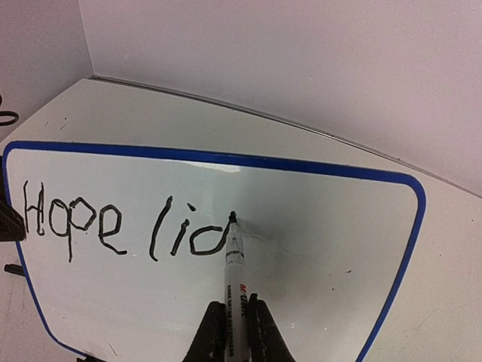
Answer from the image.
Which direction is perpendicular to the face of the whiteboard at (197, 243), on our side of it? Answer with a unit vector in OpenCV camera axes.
x=-0.05, y=0.23, z=-0.97
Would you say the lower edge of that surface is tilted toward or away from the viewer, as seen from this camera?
Away
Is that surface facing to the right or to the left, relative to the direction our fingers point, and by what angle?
Left by 4°
